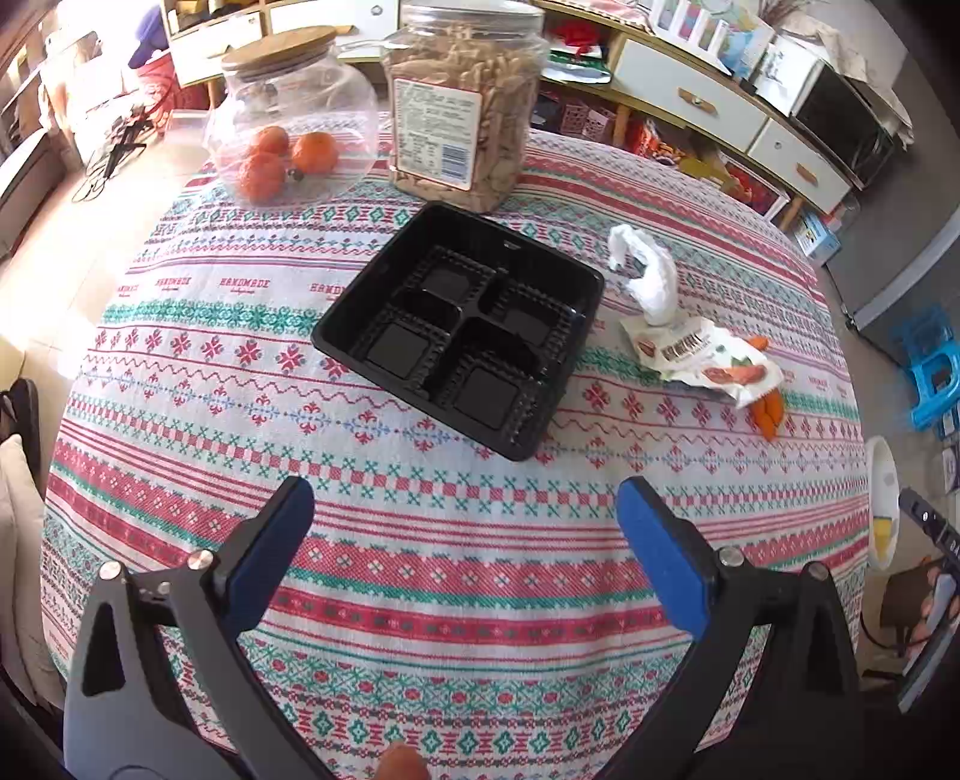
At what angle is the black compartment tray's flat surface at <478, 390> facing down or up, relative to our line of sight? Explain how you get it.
Normal (right, down, forward): (0.11, -0.36, -0.93)
Result: Up by 21 deg
